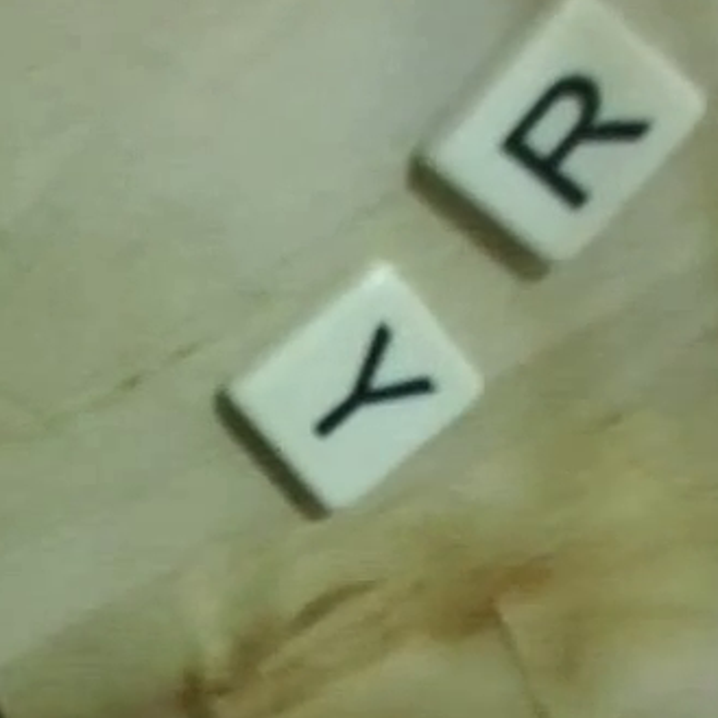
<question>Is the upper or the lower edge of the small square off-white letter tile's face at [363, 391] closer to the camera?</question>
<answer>Upper.</answer>
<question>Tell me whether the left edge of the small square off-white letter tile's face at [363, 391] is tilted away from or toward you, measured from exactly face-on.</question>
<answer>Toward.</answer>
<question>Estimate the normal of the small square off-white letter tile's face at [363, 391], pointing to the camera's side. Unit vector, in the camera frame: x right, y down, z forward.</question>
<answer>(0.41, 0.28, -0.87)</answer>
